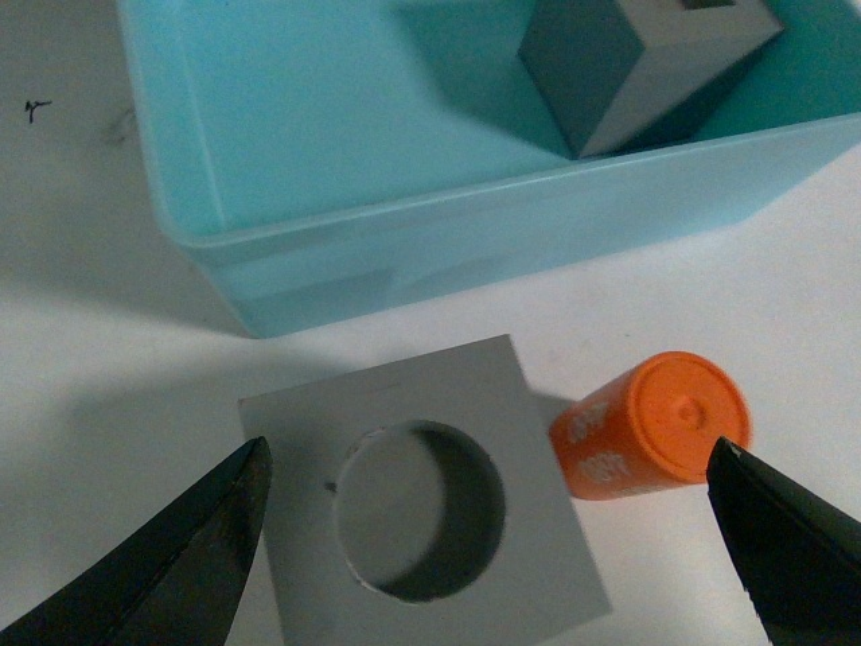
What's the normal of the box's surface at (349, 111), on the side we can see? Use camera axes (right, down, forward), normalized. [0.17, -0.40, -0.90]
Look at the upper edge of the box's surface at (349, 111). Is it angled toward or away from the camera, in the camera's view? Away
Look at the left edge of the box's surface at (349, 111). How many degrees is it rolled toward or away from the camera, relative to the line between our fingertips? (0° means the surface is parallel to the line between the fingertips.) Toward by 8 deg
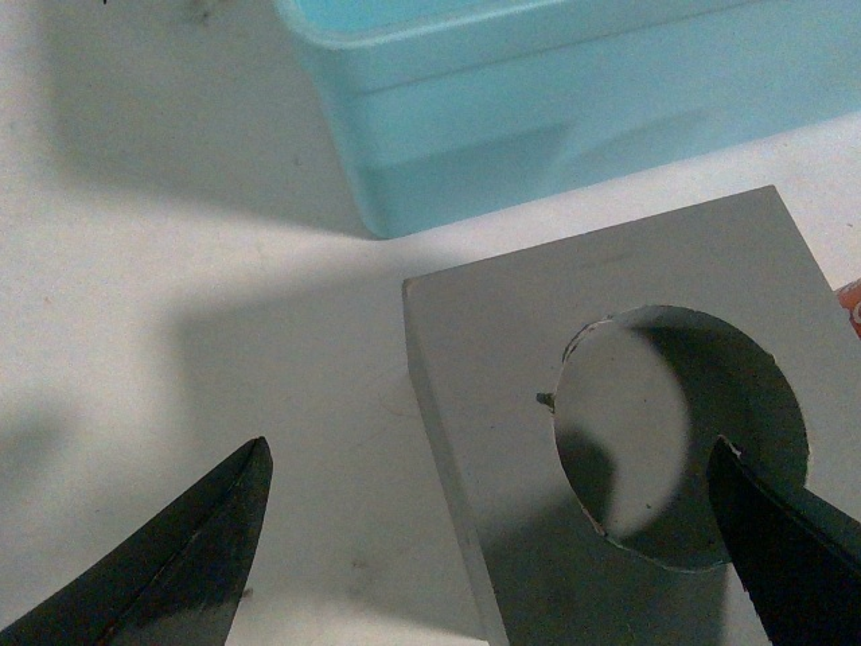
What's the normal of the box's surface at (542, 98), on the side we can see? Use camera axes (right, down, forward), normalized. [0.31, 0.93, -0.21]
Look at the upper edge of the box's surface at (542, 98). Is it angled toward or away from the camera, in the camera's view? Toward
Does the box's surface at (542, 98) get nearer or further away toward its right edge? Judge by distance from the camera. Further away
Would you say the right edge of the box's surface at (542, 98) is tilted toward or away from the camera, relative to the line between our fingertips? Away
